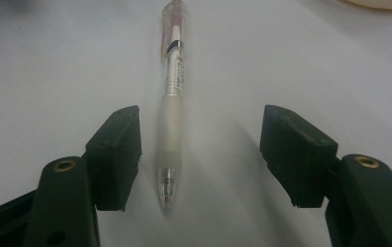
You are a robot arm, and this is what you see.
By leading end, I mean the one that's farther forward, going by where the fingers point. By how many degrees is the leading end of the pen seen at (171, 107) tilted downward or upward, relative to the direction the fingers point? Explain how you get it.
Ends: upper (174, 0); lower (168, 208)
Axis, lower to upper (right, down, forward): [-0.03, -0.87, 0.49]
Fingers: [-0.05, -0.31, 0.95]
Result: 42 degrees up
